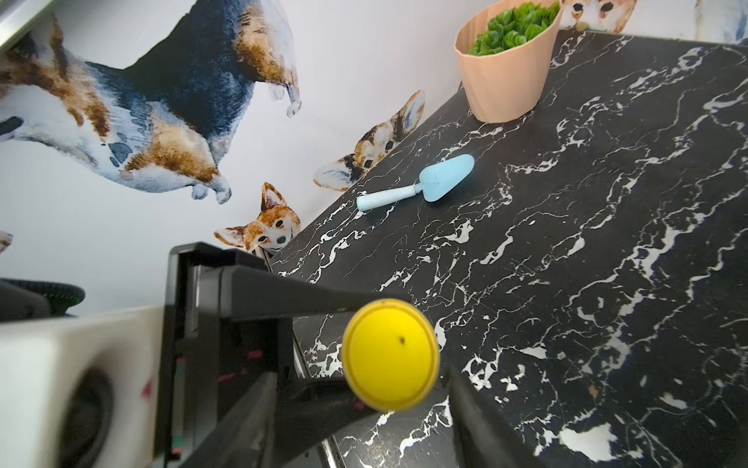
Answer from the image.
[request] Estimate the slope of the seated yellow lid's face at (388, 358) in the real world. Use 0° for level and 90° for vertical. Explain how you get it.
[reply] Normal (right, down, forward): [-0.14, -0.17, -0.98]
Up: [-0.39, -0.51, -0.77]
Result: 27°.
